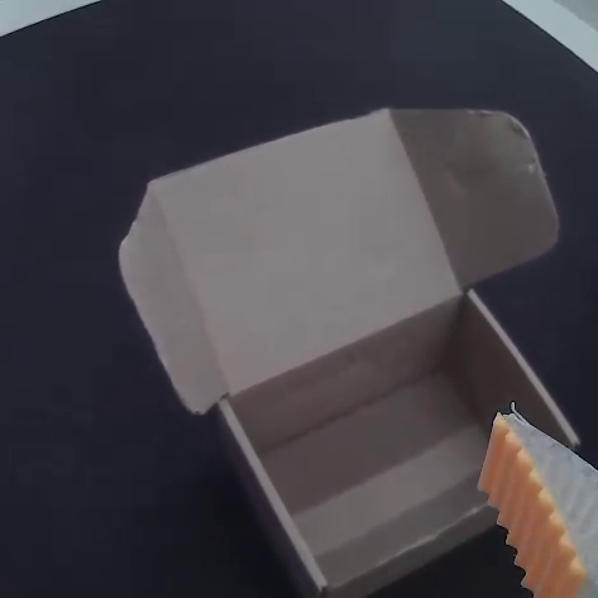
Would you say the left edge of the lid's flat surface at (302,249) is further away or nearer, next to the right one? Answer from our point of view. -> Nearer
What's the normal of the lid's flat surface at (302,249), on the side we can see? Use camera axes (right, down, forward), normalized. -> [0.29, -0.04, -0.96]
